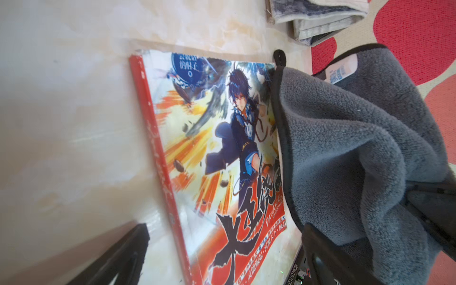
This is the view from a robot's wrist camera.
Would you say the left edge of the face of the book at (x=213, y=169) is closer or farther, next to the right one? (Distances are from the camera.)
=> closer
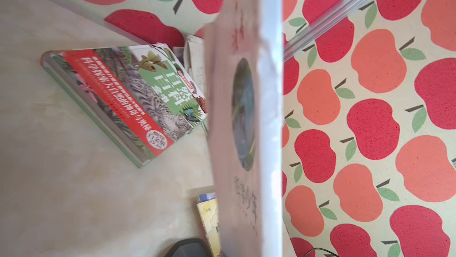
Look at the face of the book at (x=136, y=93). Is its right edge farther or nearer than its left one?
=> farther
